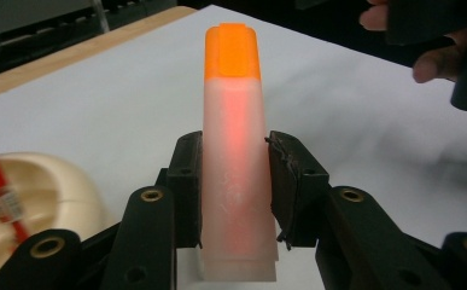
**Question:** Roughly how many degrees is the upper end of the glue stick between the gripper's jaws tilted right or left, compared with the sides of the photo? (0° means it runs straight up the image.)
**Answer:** 1° left

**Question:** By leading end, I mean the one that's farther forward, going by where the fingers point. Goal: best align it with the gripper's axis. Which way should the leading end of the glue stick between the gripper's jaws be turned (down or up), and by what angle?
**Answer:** turn it 51° down

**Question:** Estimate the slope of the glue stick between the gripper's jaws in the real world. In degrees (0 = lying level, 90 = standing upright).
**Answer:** 21°

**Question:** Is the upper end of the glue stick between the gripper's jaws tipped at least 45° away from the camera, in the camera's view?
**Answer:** nope

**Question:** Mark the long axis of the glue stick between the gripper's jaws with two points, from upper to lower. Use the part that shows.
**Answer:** (231, 23) and (236, 280)

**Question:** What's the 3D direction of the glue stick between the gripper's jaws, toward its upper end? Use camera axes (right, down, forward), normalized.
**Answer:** [-0.01, -0.93, 0.36]

